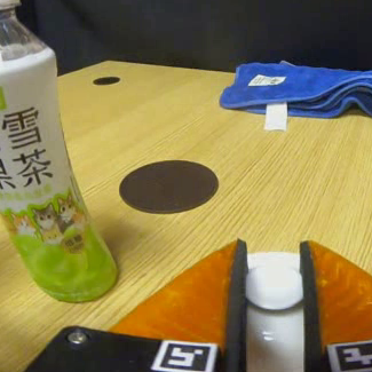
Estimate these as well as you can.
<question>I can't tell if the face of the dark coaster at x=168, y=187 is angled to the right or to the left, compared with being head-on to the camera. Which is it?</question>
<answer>Left</answer>
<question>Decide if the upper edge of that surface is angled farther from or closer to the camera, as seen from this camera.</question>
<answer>Farther</answer>
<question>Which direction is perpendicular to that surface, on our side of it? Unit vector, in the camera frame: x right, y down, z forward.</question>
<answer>[-0.11, -0.82, -0.56]</answer>
